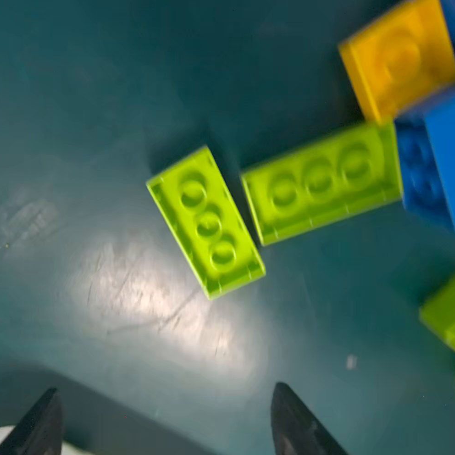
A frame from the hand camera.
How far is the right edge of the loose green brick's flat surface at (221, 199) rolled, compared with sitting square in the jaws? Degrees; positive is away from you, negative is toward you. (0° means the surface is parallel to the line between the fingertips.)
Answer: 0
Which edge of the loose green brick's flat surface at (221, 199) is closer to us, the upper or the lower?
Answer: upper
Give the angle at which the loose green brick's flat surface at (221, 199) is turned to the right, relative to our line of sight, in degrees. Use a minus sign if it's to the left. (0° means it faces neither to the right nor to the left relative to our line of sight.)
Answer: 11
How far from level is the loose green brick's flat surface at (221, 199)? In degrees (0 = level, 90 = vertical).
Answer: 5°
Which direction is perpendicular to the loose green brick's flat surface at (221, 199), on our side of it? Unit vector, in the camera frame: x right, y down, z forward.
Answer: x=0.19, y=0.32, z=-0.93
